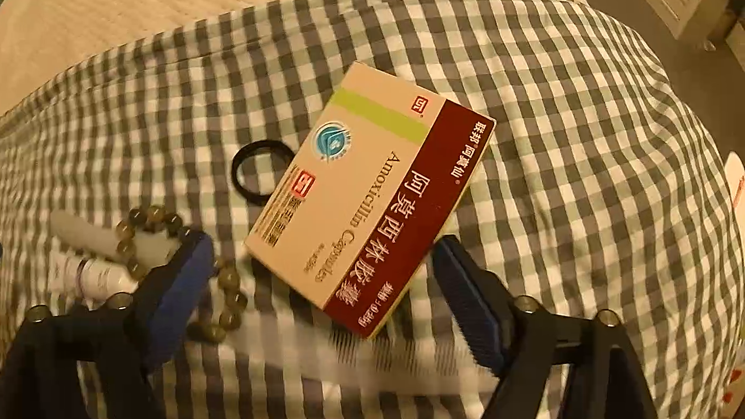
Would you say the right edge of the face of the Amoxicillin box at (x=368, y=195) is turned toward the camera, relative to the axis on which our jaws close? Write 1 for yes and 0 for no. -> 1
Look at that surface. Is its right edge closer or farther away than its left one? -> Closer.
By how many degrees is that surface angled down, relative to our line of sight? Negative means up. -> -9
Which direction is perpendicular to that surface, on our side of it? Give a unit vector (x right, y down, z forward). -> x=-0.25, y=-0.11, z=-0.96
